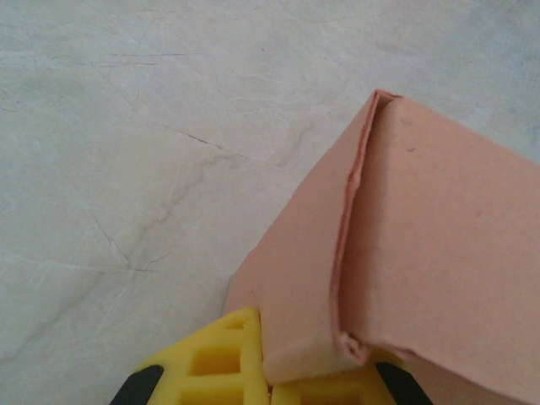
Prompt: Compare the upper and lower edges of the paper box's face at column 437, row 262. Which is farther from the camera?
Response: Upper.

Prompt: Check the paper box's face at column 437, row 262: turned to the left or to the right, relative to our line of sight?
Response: Right.

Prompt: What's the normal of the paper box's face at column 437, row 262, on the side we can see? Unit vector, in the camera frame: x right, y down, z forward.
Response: [0.36, -0.32, -0.88]

